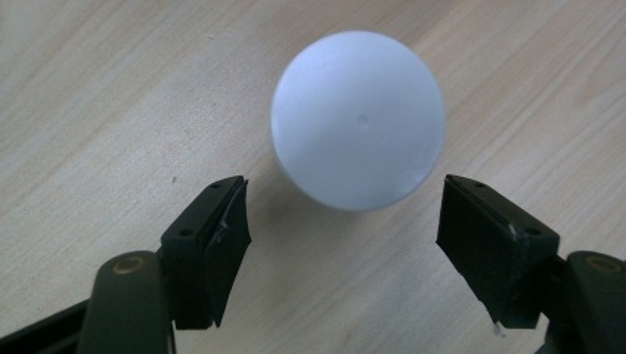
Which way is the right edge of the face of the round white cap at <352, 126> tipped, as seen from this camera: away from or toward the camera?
Away.
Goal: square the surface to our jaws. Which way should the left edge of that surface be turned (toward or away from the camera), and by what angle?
Turn it 8 degrees away from the camera.
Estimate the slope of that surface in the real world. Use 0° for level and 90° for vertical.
1 degree.
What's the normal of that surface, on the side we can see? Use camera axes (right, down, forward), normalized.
x=0.14, y=0.07, z=-0.99
